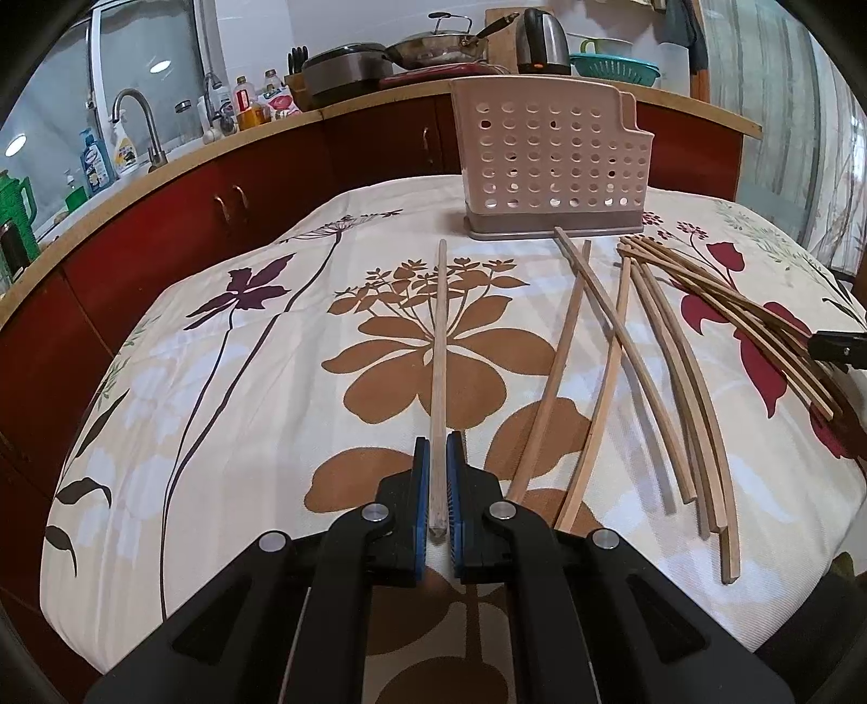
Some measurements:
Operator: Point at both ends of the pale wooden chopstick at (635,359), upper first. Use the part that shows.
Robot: (554,227) and (692,501)
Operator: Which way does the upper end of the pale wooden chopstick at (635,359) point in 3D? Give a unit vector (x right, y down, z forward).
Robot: [0.02, -0.69, 0.72]
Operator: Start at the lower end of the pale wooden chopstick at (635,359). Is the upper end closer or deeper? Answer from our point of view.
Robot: Deeper.
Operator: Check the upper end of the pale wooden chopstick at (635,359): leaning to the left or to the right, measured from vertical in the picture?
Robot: To the left.
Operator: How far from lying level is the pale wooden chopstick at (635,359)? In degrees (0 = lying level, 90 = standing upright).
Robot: 0 degrees.
